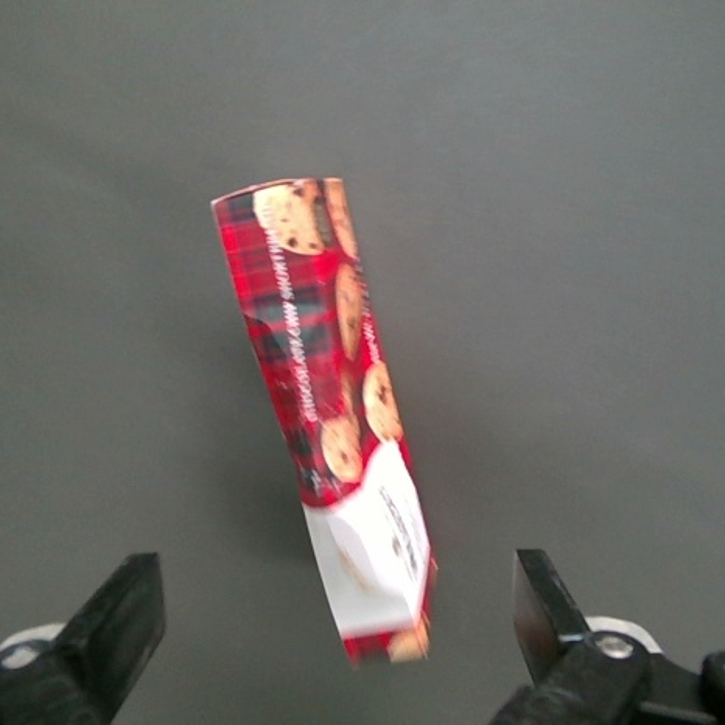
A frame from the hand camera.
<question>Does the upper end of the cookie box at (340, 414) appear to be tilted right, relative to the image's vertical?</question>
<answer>no</answer>
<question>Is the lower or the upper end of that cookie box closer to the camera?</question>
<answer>the upper end</answer>
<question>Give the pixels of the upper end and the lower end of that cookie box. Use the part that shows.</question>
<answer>(281, 179) and (403, 663)</answer>
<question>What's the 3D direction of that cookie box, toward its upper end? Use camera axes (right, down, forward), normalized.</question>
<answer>x=-0.23, y=-0.96, z=-0.15</answer>
